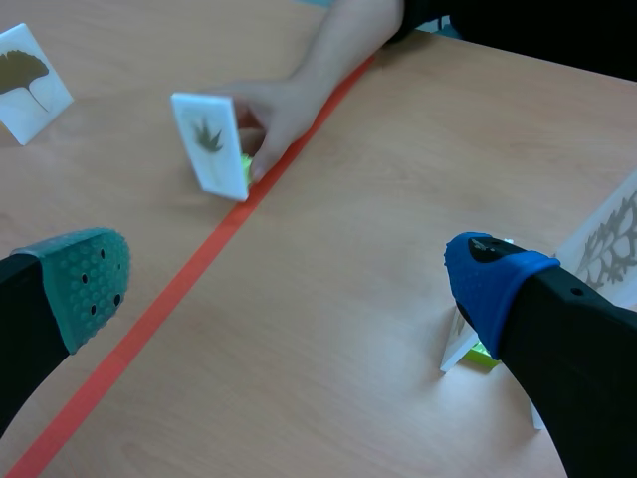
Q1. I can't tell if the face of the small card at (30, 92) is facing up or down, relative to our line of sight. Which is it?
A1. down

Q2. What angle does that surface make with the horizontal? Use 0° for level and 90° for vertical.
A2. 88°

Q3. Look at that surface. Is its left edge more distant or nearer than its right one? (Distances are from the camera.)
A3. nearer

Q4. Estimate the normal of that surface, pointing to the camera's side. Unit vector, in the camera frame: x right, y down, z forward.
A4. x=0.96, y=0.25, z=-0.13

